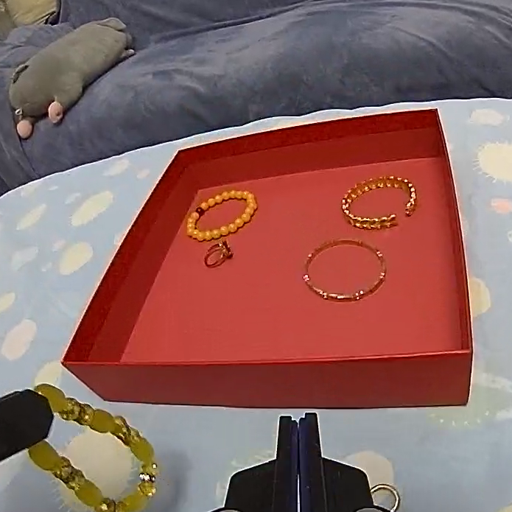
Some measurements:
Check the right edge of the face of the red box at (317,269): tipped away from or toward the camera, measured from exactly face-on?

Toward the camera

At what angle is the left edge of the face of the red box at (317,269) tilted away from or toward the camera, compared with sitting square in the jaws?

Away from the camera by 16°

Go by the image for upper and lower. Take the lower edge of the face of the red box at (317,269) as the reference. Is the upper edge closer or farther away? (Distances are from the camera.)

Farther away

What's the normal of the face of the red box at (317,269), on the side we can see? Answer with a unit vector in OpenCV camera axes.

[-0.33, -0.70, -0.63]

